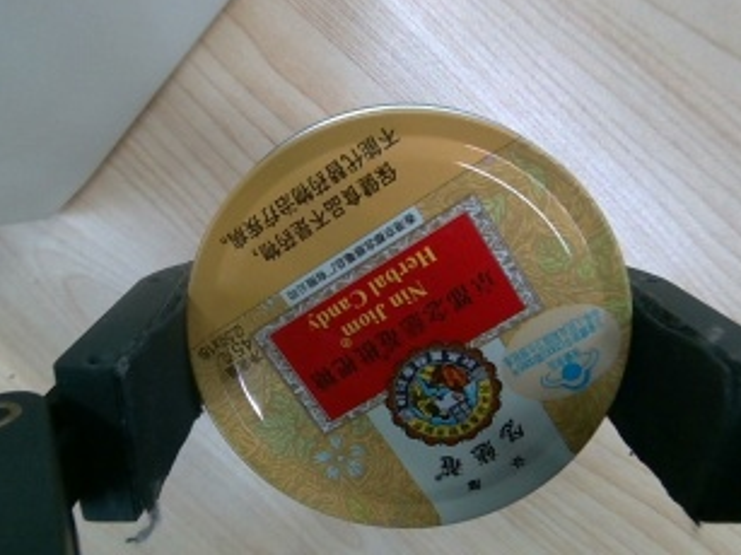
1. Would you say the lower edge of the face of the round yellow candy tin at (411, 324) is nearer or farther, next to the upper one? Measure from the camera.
farther
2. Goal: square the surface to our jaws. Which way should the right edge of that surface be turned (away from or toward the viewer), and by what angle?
turn it away from the viewer by 2 degrees
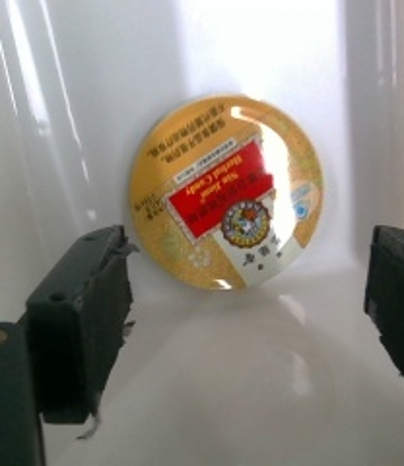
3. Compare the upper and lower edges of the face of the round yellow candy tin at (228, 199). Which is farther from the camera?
lower
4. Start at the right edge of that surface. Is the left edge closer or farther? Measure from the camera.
closer
